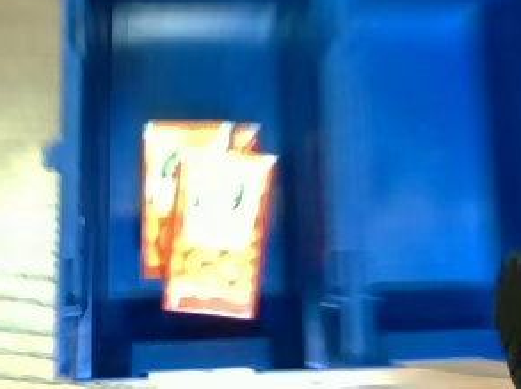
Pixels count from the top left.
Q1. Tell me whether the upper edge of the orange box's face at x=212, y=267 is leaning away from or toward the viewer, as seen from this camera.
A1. Toward.

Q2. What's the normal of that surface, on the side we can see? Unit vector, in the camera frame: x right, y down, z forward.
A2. x=0.06, y=0.29, z=-0.95

